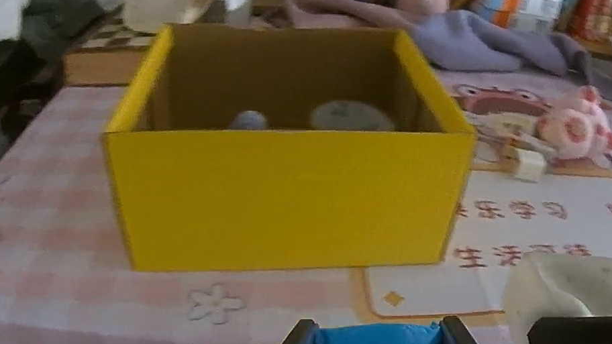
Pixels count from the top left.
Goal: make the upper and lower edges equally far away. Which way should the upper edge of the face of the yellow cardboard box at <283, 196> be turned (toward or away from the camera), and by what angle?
turn it away from the camera by 38°
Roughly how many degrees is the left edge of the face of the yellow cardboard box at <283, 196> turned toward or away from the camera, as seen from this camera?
toward the camera by 4°
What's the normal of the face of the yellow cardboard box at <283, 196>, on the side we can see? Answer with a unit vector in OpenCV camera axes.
(0.08, 0.57, -0.81)
